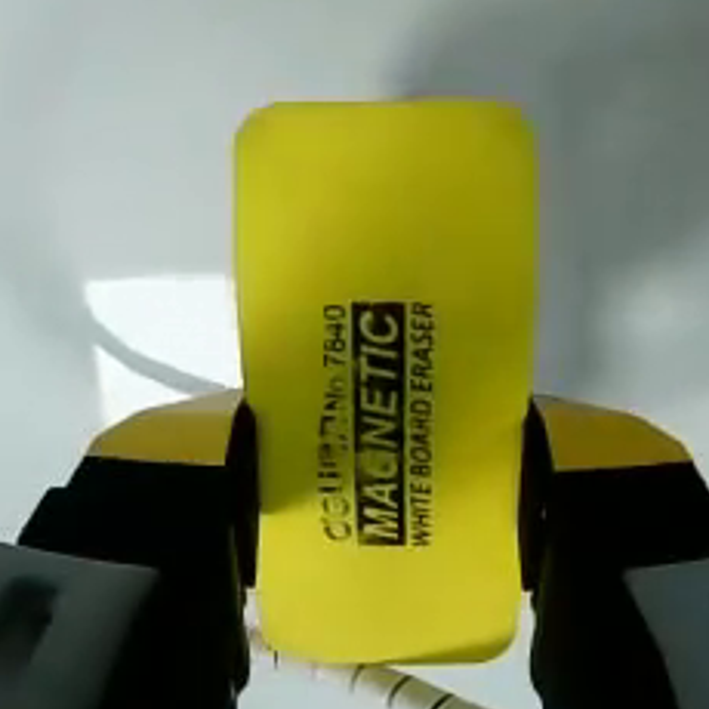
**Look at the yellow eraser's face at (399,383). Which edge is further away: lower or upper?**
the lower edge

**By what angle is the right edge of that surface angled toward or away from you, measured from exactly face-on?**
2 degrees toward me

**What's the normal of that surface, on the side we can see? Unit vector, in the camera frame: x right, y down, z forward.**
[-0.10, 0.23, -0.97]

